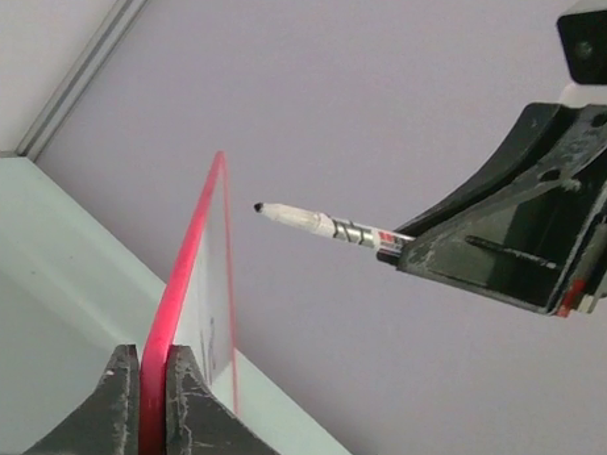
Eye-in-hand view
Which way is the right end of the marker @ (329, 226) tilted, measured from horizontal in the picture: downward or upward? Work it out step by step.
Ends: right (409, 247); left (254, 206)
Result: downward
